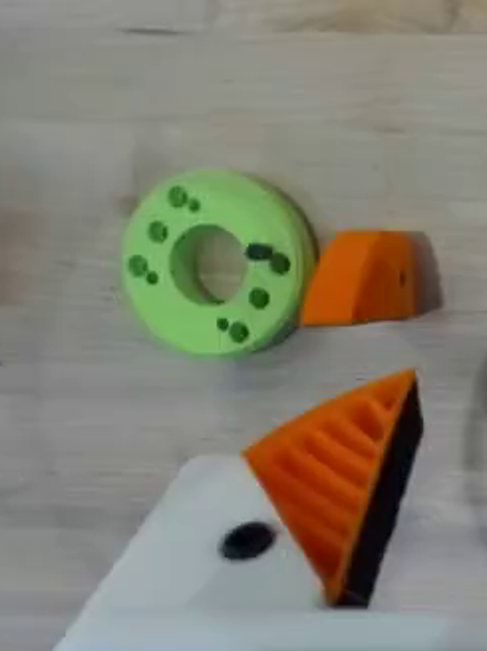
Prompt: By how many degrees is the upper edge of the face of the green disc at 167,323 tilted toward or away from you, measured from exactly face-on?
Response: Toward by 4 degrees.

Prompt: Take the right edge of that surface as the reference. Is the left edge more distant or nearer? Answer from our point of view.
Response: More distant.

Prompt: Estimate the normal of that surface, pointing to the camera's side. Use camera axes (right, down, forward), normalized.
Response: (-0.46, 0.06, -0.88)

